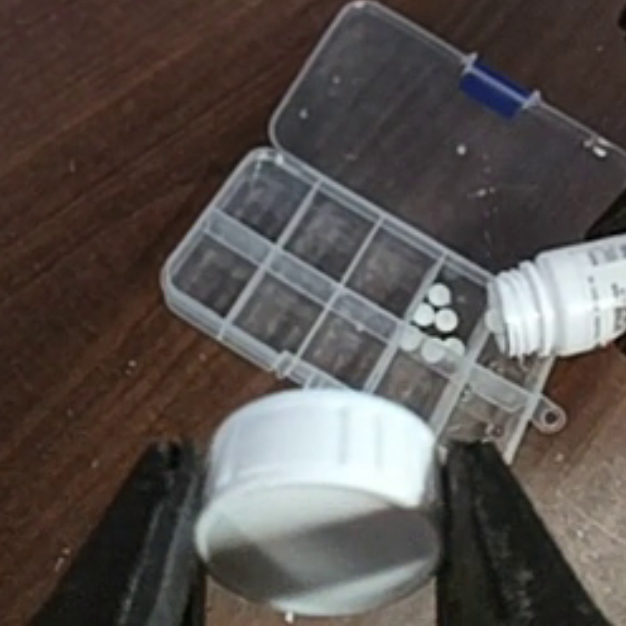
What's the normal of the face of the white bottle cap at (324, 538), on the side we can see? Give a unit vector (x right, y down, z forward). x=-0.05, y=0.61, z=-0.79
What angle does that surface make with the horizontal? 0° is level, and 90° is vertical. 59 degrees
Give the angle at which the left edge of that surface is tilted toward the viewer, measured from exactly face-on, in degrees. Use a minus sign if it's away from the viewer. -3
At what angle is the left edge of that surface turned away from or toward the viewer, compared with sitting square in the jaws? away by 2 degrees
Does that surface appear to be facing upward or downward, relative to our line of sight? down
